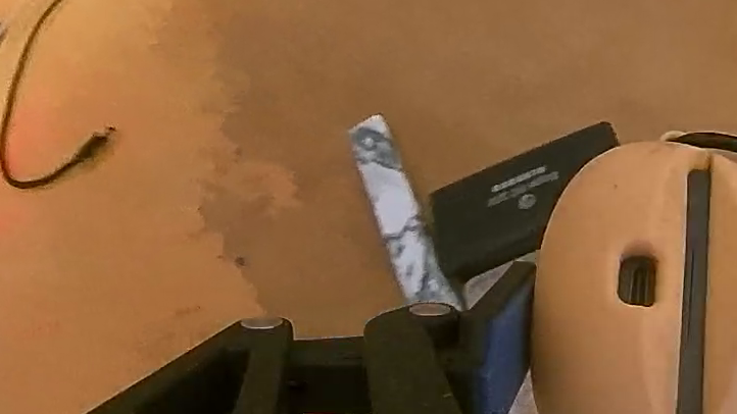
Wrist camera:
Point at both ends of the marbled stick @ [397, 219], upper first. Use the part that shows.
[363, 119] and [435, 318]
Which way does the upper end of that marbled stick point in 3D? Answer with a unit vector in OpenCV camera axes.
[-0.23, -0.72, 0.65]
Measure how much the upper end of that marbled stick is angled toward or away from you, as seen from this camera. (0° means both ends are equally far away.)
40 degrees away from me.
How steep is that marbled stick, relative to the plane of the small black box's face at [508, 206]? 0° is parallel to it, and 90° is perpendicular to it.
3 degrees.
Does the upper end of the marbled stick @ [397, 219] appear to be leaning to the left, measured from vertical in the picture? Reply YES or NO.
YES
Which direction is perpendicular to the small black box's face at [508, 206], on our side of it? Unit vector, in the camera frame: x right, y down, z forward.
[-0.48, -0.44, -0.76]
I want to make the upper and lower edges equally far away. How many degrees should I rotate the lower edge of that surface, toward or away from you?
Turn it 28 degrees away from me.
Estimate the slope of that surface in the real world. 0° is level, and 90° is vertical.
2 degrees.
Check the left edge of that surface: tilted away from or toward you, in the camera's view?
Away from me.
